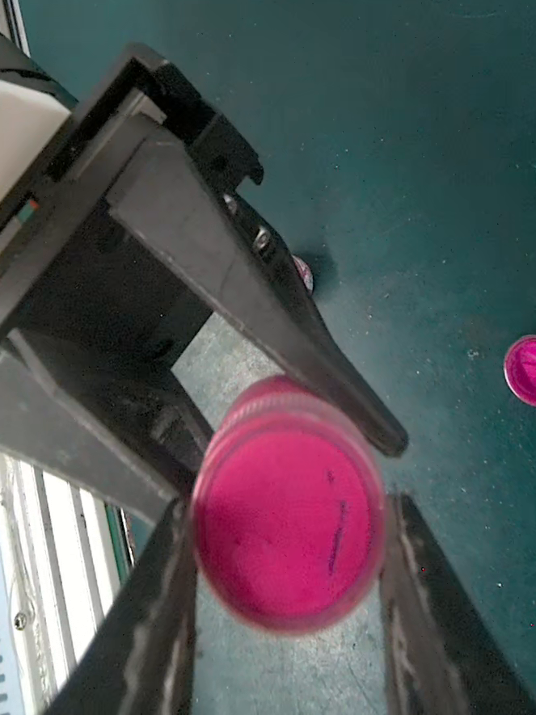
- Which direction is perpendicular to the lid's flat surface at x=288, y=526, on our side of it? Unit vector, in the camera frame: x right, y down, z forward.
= [-0.08, 0.10, -0.99]
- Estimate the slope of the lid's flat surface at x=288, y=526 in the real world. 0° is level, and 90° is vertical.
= 18 degrees.
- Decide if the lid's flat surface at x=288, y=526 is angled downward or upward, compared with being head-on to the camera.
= Downward.
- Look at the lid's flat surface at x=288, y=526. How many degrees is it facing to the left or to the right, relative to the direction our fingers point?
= 4 degrees to the left.
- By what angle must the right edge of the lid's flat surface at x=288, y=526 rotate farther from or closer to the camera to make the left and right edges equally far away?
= Turn it 3 degrees farther from the camera.
